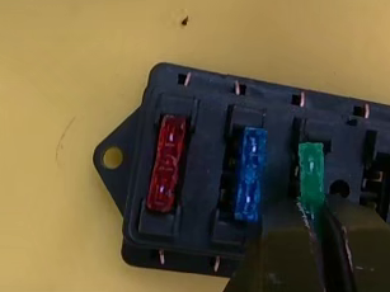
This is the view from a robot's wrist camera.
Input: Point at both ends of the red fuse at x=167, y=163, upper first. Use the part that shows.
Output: x=175, y=115 and x=158, y=211
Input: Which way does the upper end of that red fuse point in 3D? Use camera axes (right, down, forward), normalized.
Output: x=0.17, y=-0.98, z=0.12
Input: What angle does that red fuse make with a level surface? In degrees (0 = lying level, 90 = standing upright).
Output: 4°
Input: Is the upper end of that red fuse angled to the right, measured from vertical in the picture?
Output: Yes
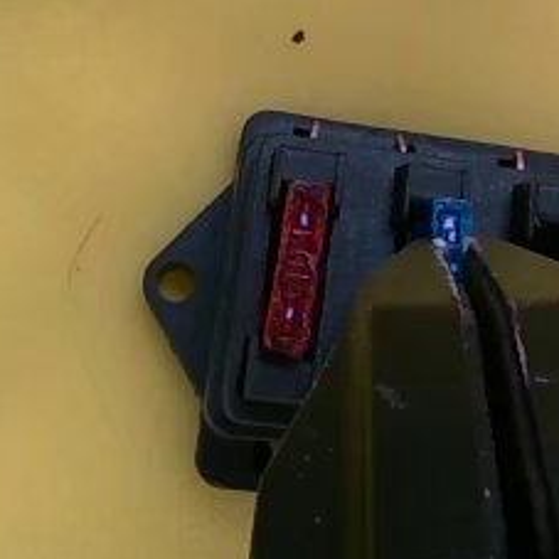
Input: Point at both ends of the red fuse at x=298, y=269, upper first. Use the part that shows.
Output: x=312, y=182 and x=285, y=358
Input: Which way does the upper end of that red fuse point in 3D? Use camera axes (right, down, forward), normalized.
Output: x=0.15, y=-0.97, z=0.17
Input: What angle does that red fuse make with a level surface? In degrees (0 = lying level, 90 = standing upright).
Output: 5°
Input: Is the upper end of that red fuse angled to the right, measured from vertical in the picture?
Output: Yes
